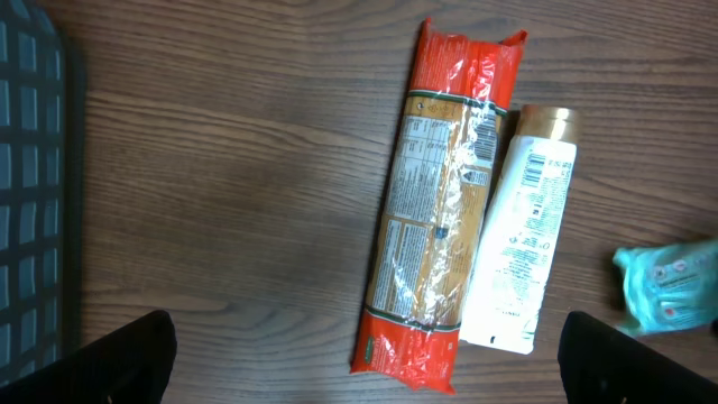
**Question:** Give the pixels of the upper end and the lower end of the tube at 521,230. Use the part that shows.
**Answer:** 555,107 and 488,349

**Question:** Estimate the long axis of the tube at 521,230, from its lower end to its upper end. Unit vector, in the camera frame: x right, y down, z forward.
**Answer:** x=0.16, y=-0.96, z=-0.22

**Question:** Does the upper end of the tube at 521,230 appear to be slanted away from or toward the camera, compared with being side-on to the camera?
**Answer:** toward the camera

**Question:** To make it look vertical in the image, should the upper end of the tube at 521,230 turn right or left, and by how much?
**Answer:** turn it 15 degrees left

